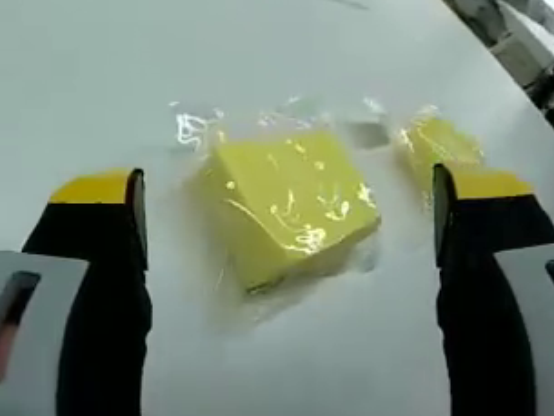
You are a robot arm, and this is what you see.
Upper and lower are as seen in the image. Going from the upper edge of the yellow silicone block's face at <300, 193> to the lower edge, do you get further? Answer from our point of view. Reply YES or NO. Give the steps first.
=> Normal (right, down, forward): (0.50, -0.44, -0.75)
Result: NO
